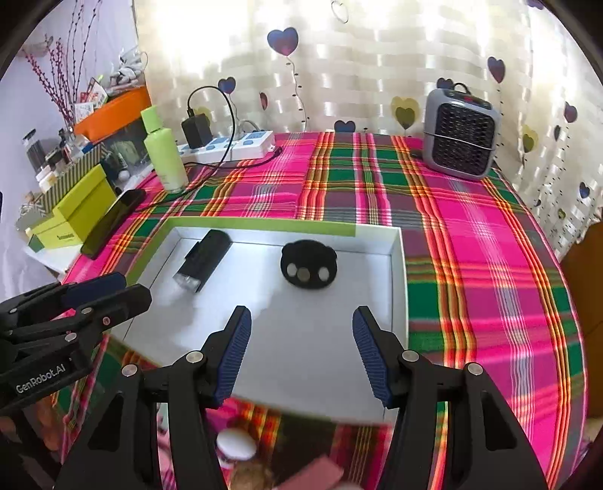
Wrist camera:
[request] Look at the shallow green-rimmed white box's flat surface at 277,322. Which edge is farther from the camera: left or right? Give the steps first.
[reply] Normal (right, down, forward): (-0.12, -0.66, -0.74)
Result: The left edge.
